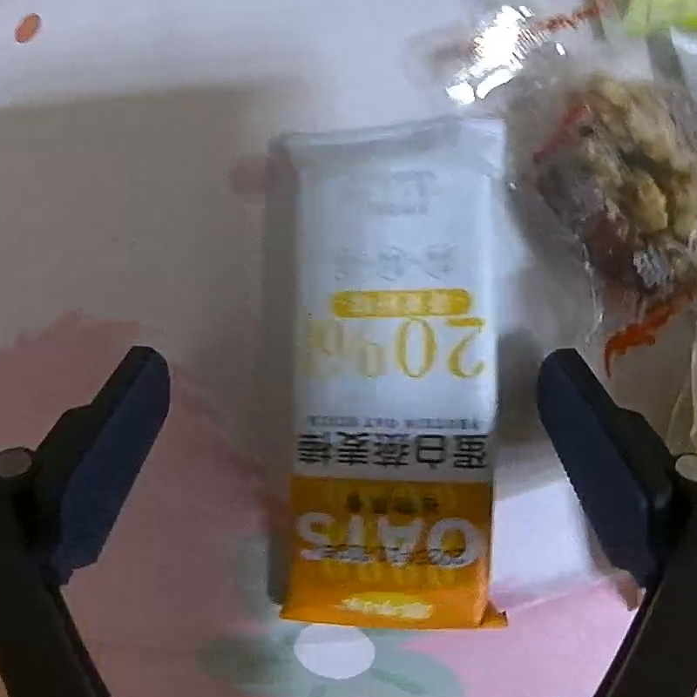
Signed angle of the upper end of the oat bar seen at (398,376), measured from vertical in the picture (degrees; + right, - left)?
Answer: 1
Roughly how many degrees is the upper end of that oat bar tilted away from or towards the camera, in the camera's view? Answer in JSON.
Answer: {"direction": "away", "degrees": 4}
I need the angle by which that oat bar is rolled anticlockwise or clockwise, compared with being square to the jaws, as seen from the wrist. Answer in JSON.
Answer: {"direction": "clockwise", "degrees": 3}
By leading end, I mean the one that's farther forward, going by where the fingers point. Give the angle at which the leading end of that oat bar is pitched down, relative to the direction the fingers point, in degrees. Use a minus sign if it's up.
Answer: -54
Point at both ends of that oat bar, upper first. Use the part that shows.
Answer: (400,117) and (386,630)
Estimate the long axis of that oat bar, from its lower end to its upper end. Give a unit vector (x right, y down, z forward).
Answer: (0.04, -0.99, 0.10)
